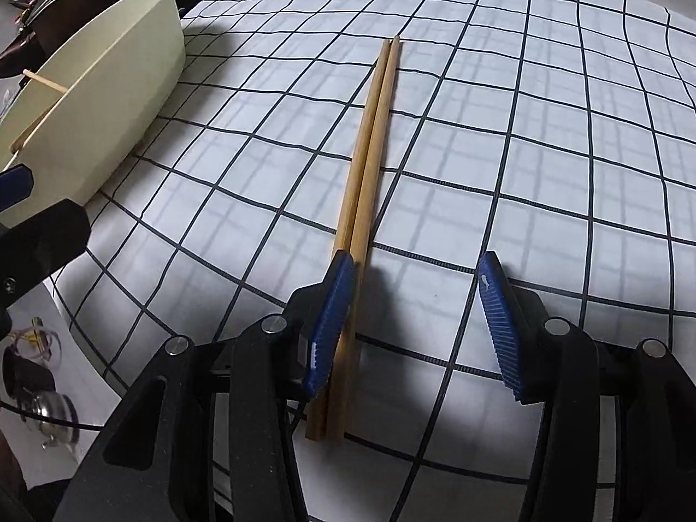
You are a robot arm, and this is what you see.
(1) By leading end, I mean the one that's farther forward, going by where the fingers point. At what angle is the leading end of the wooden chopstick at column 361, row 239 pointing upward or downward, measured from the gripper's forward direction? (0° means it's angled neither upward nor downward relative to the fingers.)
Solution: up by 40 deg
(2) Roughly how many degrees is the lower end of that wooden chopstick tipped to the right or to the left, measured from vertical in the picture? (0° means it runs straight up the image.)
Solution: left by 8 deg
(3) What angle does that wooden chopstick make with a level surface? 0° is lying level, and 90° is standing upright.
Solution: 0 deg
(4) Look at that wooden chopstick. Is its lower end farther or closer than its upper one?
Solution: closer
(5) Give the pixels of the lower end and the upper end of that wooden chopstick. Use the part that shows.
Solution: column 337, row 441 and column 397, row 36
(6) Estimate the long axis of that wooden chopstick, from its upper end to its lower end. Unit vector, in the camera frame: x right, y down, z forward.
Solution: [-0.15, 0.92, -0.35]
